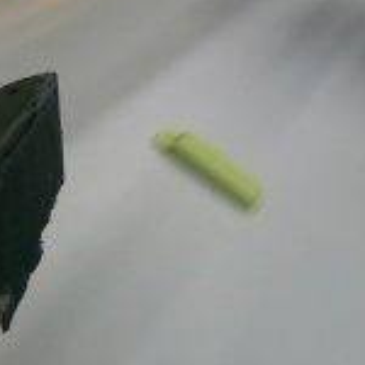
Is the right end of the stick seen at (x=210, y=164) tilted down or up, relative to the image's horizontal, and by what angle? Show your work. Ends: right (x=262, y=200); left (x=159, y=129)
Result: down by 35°
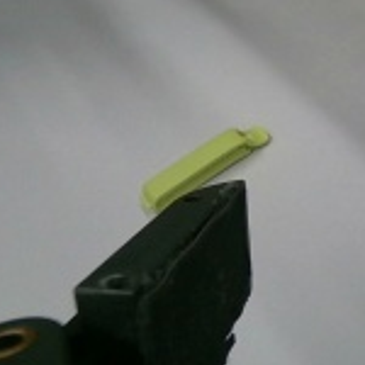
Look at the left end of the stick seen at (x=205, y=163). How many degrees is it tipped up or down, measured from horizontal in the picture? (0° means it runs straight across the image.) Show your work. Ends: left (x=139, y=202); right (x=265, y=126)
Result: down by 31°
